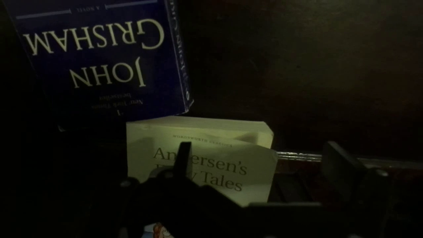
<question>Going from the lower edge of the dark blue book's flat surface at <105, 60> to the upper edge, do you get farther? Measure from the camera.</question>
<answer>Nope.</answer>
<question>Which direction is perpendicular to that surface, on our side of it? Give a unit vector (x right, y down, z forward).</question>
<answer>[0.08, 0.47, -0.88]</answer>
